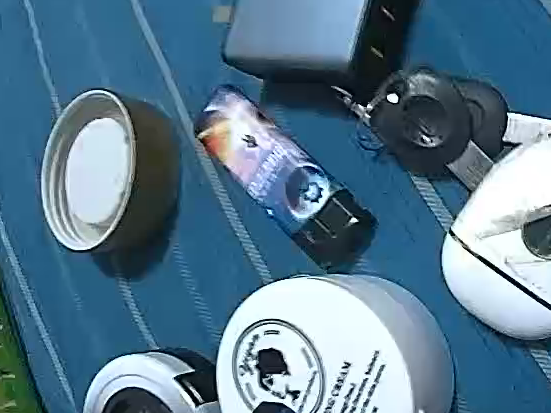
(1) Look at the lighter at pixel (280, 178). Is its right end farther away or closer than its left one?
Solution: Closer.
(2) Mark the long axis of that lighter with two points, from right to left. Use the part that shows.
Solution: (357, 252) and (206, 102)
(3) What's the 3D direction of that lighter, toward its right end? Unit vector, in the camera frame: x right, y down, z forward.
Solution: (0.63, 0.62, -0.47)
